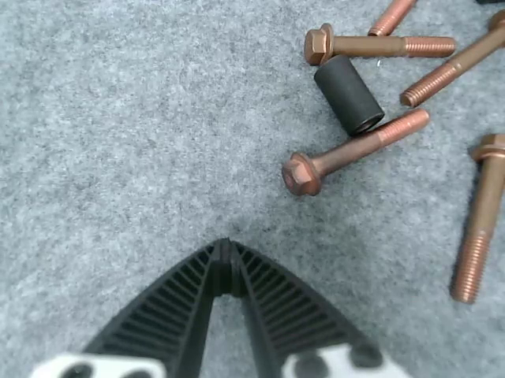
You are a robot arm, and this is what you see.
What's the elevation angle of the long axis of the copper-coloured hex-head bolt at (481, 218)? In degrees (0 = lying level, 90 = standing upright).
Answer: 5 degrees
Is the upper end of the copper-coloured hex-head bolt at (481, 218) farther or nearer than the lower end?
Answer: Farther
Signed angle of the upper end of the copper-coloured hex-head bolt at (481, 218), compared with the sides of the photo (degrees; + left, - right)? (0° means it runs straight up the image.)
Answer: -12
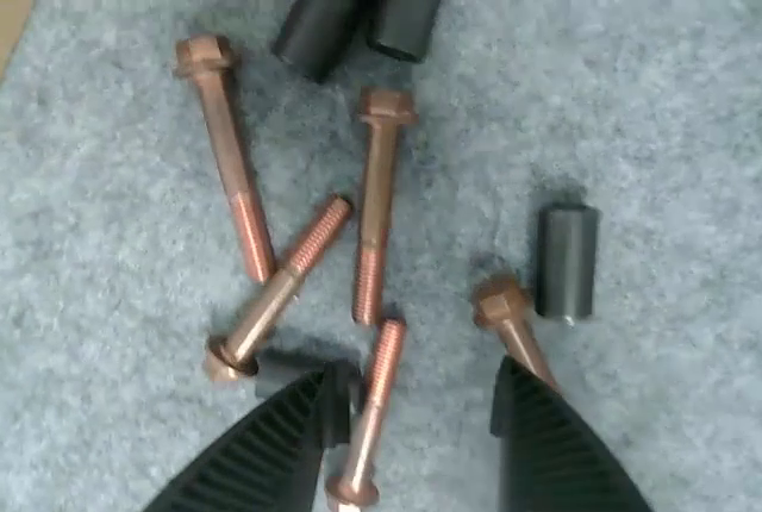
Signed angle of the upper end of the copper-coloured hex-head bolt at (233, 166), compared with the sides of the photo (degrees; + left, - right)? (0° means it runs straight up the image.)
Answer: 17
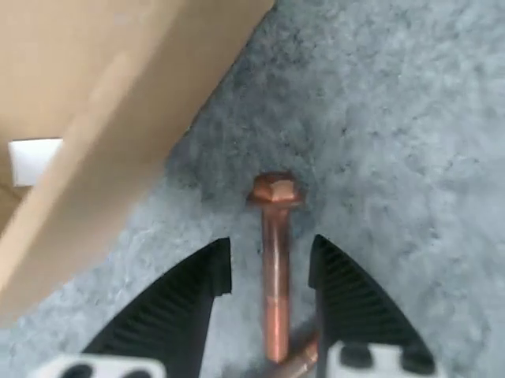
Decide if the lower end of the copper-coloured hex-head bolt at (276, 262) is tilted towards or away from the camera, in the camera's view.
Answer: Away
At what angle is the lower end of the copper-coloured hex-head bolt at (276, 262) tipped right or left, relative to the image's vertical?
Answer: 0 degrees
